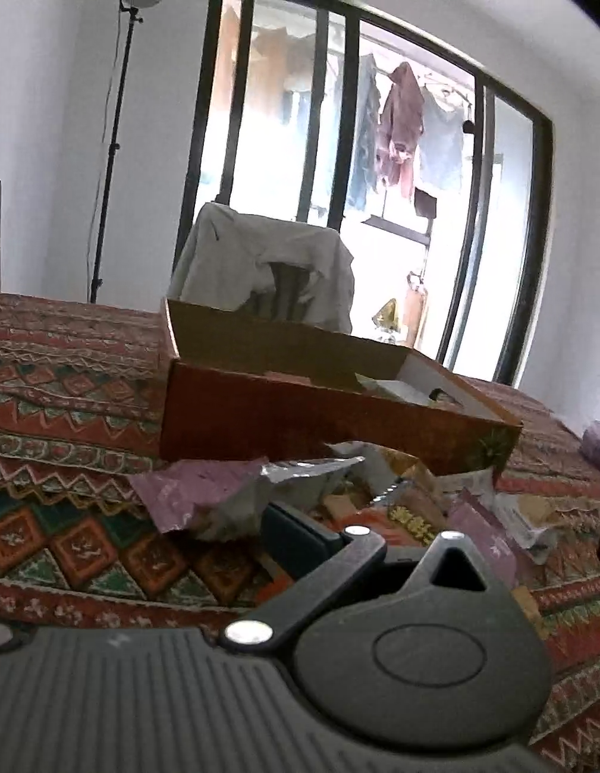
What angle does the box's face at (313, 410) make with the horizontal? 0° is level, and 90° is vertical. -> 88 degrees
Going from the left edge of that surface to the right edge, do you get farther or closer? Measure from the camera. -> farther
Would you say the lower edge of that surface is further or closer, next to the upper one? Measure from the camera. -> further
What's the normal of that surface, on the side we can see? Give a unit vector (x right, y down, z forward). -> [0.29, 0.41, -0.86]
